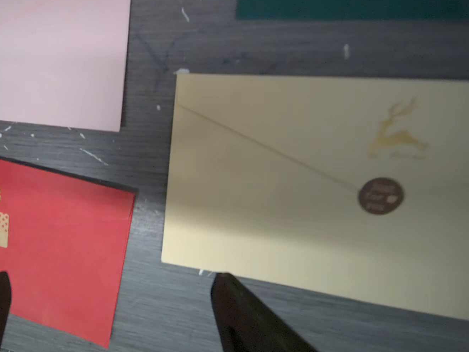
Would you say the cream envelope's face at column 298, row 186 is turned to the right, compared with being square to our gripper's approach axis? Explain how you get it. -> Normal (right, down, forward): (0.22, 0.24, -0.95)
Fingers: (-0.37, -0.53, 0.76)
Result: No
